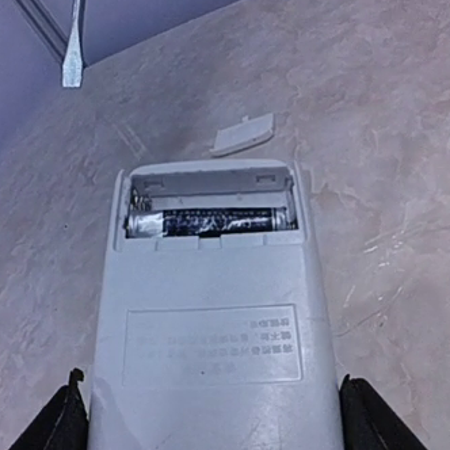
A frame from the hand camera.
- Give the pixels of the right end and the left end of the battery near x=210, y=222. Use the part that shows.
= x=294, y=218 and x=126, y=225
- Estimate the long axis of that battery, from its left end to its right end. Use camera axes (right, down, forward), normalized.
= x=1.00, y=-0.04, z=-0.09
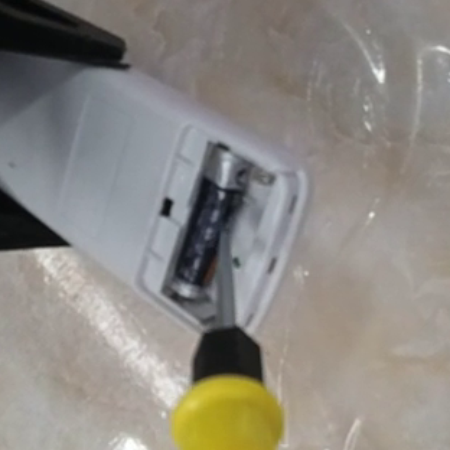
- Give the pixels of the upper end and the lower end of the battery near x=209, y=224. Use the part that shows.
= x=235, y=150 and x=183, y=298
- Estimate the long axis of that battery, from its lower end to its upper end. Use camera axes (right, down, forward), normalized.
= x=0.31, y=-0.87, z=-0.38
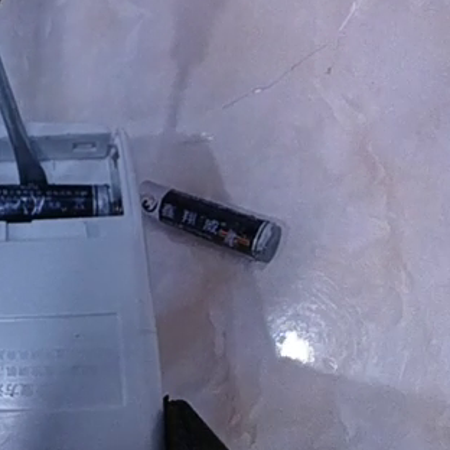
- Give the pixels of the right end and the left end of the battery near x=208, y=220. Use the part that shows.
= x=277, y=248 and x=138, y=192
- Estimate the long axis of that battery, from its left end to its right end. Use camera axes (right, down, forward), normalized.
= x=0.87, y=0.34, z=-0.35
